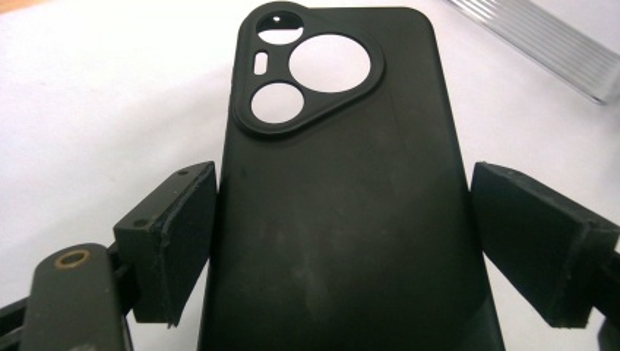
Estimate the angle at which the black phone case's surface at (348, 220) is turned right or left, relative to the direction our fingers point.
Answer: left by 3 degrees
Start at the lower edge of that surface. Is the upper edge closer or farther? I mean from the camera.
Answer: farther
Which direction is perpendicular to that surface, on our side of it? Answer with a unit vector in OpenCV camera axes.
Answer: (-0.04, -0.36, -0.93)
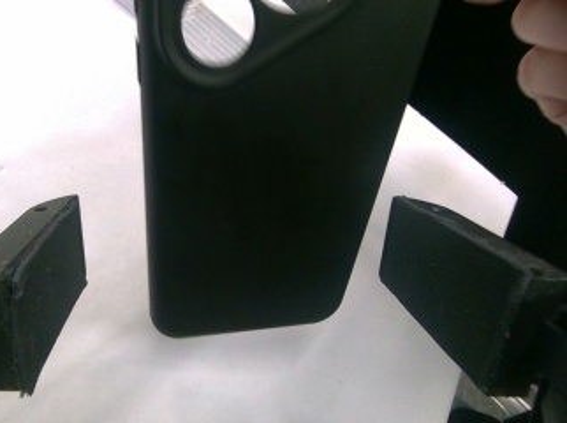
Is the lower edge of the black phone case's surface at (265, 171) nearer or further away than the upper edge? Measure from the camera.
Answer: further away
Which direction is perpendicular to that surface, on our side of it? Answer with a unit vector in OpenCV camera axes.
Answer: (0.38, 0.51, -0.77)
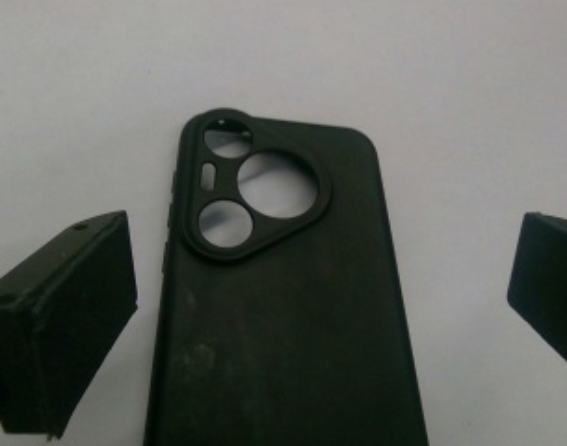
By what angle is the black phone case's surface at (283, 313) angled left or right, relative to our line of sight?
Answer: right by 12 degrees
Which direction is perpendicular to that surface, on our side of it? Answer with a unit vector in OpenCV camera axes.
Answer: (0.19, -0.47, -0.86)
